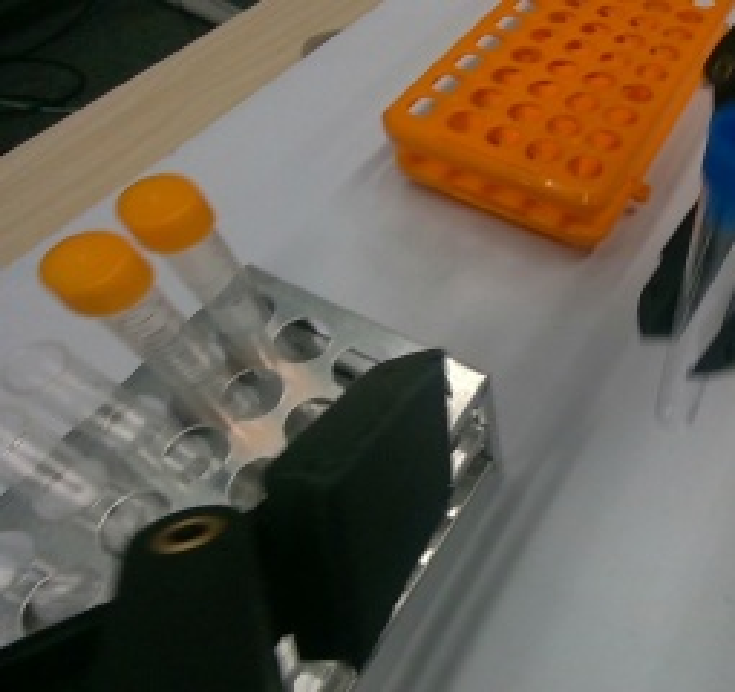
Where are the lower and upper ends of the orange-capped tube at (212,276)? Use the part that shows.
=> (274,361) and (143,179)
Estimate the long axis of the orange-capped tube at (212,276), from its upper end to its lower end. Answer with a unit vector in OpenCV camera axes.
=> (0.26, 0.57, 0.78)
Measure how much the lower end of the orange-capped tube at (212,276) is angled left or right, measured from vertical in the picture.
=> 36 deg right
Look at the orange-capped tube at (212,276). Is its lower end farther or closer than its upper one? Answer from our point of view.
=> Farther
